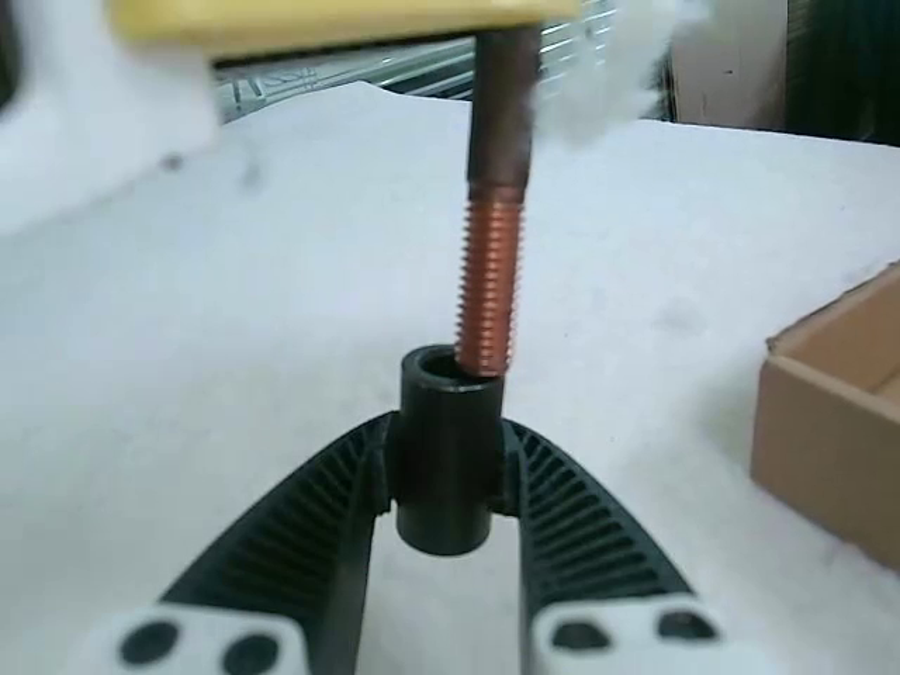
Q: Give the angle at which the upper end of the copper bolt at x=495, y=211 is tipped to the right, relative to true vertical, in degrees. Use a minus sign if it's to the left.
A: 11
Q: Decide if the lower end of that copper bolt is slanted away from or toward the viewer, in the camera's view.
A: Away
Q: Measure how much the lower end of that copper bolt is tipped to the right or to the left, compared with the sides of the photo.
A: 4 deg left
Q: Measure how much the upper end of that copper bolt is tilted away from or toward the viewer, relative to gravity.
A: 14 deg away
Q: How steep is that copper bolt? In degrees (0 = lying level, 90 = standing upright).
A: 73 deg
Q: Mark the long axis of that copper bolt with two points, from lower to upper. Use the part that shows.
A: x=482, y=376 and x=510, y=25
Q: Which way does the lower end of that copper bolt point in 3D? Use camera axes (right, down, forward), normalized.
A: (-0.05, 0.94, 0.34)
